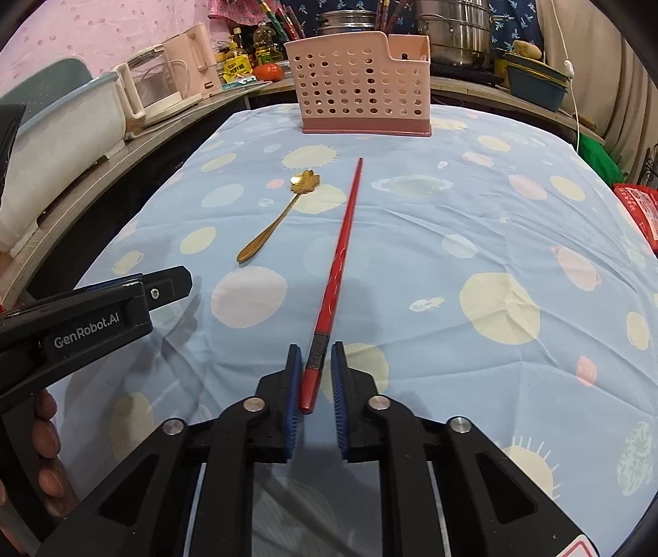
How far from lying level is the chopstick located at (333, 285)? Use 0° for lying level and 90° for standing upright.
1°
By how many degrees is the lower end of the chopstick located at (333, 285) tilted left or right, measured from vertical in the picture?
left by 13°
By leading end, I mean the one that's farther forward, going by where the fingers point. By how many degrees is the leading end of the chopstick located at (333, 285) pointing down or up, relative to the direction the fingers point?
up by 38°
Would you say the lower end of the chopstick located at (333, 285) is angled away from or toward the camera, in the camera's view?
toward
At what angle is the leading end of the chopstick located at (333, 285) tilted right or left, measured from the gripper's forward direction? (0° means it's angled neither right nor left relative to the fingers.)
right by 15°
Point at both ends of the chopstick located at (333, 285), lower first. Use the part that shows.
(302, 413) and (361, 158)
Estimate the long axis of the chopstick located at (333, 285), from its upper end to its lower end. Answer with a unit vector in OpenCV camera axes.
(-0.19, 0.75, -0.63)
